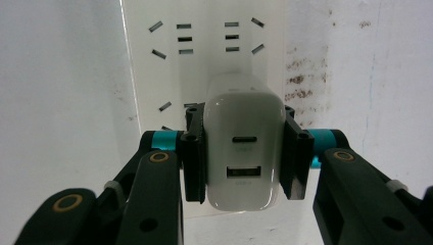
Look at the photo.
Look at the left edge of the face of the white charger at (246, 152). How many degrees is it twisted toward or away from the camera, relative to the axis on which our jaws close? Toward by 1°.
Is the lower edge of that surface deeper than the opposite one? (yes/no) Yes.
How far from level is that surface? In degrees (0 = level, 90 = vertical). 6°.
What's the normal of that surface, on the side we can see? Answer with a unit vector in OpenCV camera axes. [0.03, 0.31, -0.95]
